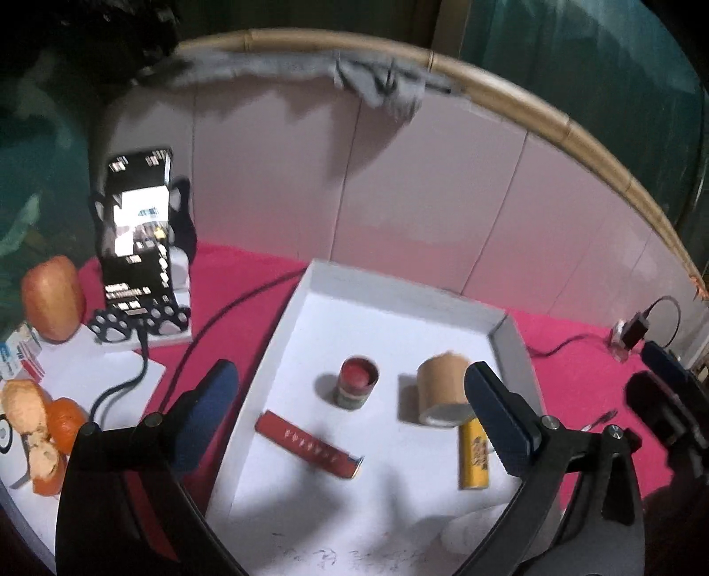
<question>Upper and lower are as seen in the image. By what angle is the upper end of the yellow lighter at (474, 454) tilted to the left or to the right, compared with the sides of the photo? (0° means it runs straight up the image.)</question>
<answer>To the left by 3 degrees.</answer>
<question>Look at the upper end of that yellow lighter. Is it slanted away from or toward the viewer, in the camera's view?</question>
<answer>Away from the viewer.</answer>
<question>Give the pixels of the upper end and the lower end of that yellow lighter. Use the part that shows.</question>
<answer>(471, 419) and (475, 489)</answer>
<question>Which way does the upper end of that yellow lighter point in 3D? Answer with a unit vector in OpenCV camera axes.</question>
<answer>x=0.15, y=-0.60, z=0.79</answer>
